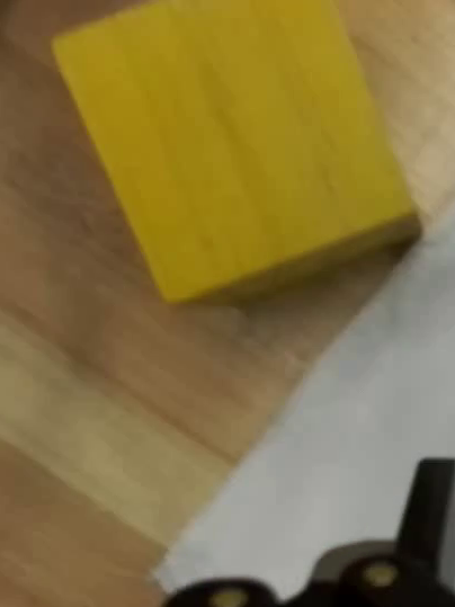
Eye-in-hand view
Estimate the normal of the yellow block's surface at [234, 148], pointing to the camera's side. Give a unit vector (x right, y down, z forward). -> x=-0.24, y=0.01, z=-0.97
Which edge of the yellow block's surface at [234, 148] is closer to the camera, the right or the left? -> the right edge
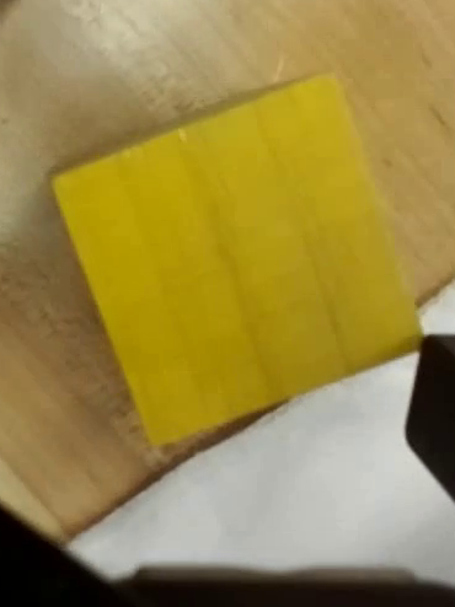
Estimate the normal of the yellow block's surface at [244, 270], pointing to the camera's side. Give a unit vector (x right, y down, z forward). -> x=0.11, y=0.18, z=-0.98
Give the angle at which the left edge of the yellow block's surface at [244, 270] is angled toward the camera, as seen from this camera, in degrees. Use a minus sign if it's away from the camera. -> 8
